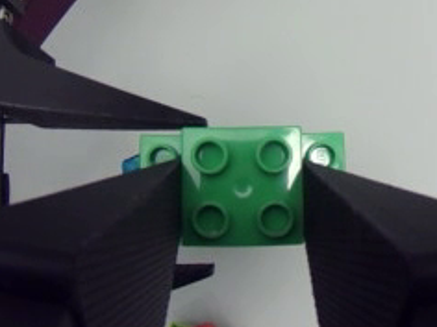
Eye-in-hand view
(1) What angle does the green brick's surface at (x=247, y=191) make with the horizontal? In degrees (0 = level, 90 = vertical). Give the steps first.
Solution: Normal (right, down, forward): x=-0.12, y=0.11, z=-0.99
Up: x=-0.52, y=-0.33, z=-0.79
Result: 36 degrees
